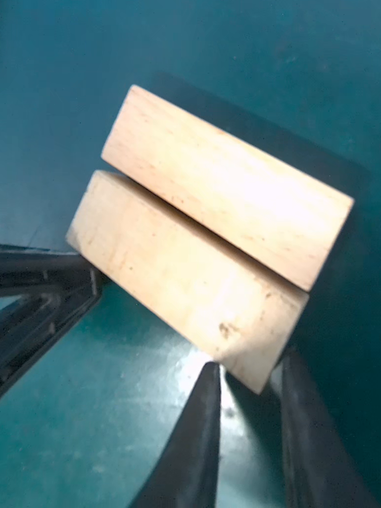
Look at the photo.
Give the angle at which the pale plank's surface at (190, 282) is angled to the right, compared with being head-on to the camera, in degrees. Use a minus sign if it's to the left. -27
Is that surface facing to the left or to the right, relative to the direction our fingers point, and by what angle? 21° left
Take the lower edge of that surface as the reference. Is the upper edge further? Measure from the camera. no
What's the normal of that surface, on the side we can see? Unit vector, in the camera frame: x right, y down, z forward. x=-0.45, y=0.08, z=-0.89
